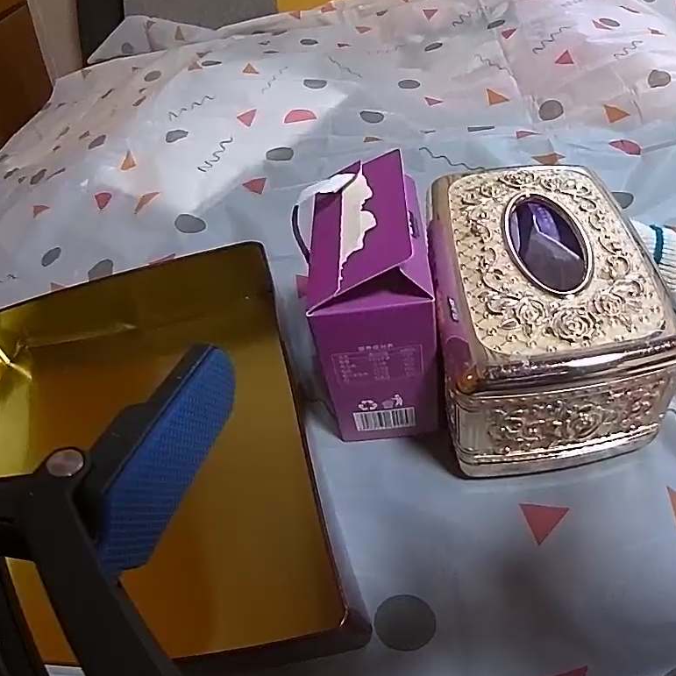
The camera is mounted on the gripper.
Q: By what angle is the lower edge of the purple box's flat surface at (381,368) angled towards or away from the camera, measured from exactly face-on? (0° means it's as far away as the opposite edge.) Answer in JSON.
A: {"direction": "away", "degrees": 52}
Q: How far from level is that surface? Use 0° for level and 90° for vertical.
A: 89 degrees.
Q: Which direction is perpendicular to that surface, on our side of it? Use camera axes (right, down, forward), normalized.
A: (0.02, 0.75, -0.66)
